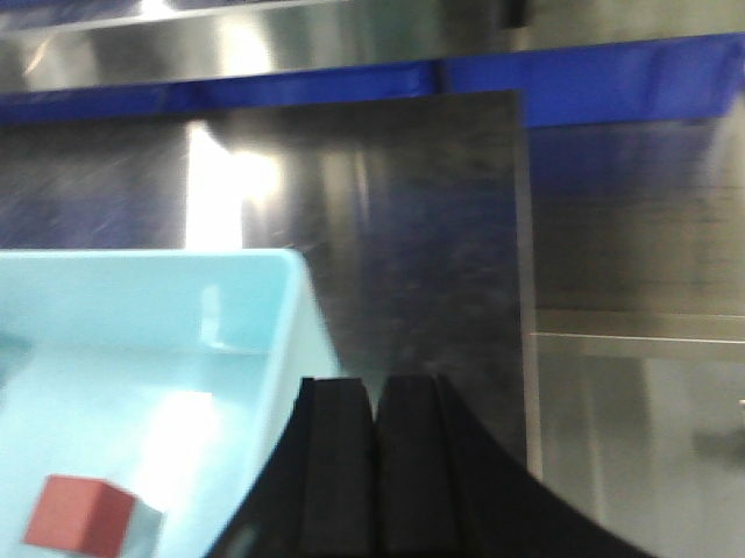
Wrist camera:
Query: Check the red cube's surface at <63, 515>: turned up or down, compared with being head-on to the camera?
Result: up
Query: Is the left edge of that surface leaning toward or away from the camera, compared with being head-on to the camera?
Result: away from the camera
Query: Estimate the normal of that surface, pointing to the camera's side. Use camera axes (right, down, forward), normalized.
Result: x=-0.17, y=-0.58, z=-0.79
